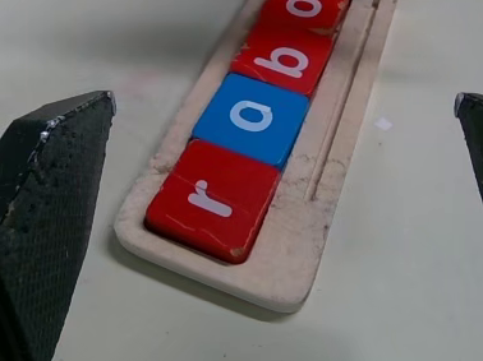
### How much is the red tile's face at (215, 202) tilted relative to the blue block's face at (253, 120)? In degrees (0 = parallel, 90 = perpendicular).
1°

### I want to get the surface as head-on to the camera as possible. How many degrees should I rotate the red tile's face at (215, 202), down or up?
Turn it down by 29°

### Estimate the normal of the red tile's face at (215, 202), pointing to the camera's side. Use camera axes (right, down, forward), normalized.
[0.01, -0.52, -0.86]

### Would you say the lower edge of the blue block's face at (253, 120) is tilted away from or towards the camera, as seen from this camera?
Towards the camera

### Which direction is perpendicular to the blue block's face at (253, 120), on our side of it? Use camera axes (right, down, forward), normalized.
[0.03, -0.53, -0.85]

